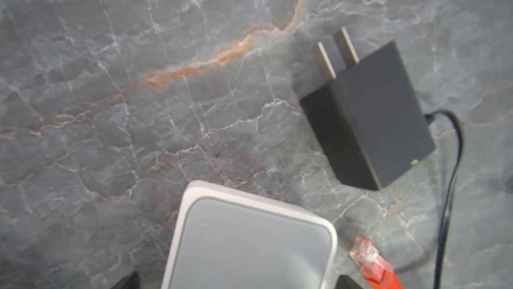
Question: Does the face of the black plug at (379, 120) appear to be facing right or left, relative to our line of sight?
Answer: Right.

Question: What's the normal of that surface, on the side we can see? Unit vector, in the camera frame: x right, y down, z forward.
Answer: x=0.26, y=-0.03, z=-0.96

